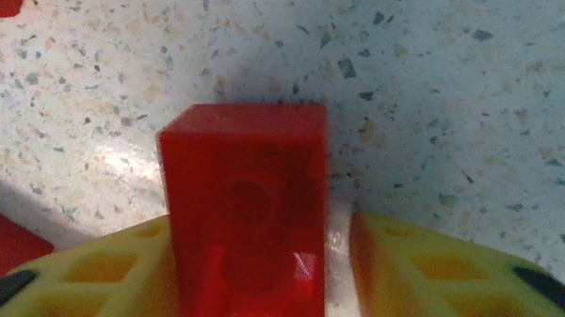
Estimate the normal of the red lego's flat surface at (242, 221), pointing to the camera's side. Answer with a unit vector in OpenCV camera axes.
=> x=-0.08, y=0.41, z=-0.91
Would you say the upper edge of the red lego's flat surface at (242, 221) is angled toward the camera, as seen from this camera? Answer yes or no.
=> Yes
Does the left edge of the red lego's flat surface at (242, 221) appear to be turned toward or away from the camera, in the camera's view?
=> Away from the camera
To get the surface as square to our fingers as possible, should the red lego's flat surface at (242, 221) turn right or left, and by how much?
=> Turn it 7 degrees right
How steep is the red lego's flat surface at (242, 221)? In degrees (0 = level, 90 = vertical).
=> 4 degrees
